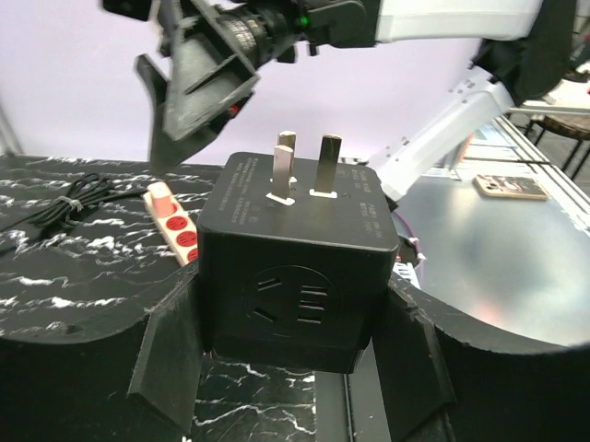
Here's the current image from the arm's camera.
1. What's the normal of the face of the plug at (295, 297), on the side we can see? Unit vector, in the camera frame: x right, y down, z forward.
[-0.05, 0.48, -0.87]
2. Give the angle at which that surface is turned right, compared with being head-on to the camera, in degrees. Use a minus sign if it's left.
-4
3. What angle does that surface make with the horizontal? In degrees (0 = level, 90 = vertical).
79 deg
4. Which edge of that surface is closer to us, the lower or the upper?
upper
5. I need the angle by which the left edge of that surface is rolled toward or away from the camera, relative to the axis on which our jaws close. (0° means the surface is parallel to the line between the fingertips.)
3 deg away
